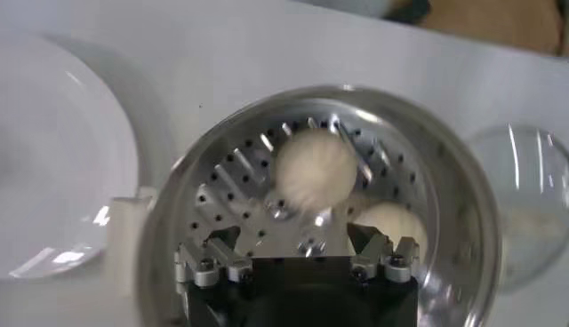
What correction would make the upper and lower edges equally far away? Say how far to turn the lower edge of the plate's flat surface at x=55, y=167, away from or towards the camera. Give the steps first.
Normal (right, down, forward): (0.10, 0.17, -0.98)
Result: turn it 12° towards the camera
